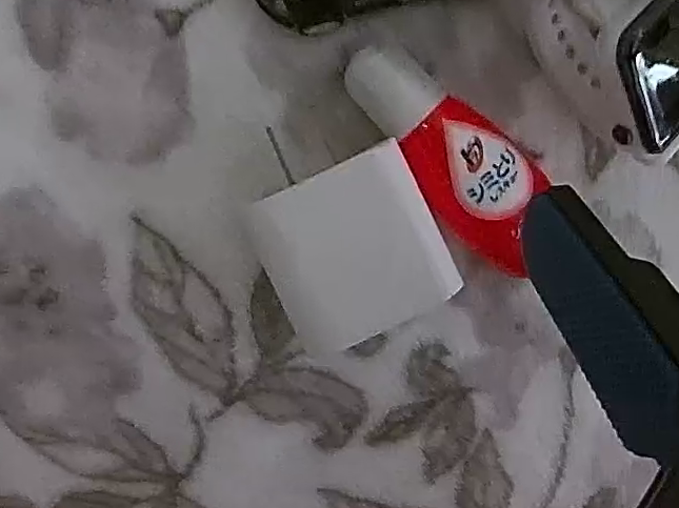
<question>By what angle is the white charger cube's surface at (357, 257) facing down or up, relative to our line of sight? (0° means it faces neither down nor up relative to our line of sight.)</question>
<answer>down by 8 degrees</answer>
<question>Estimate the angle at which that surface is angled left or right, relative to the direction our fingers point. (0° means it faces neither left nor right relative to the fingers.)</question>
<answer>left by 6 degrees</answer>
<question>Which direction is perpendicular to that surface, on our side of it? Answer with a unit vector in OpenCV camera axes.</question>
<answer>(0.06, 0.14, -0.99)</answer>
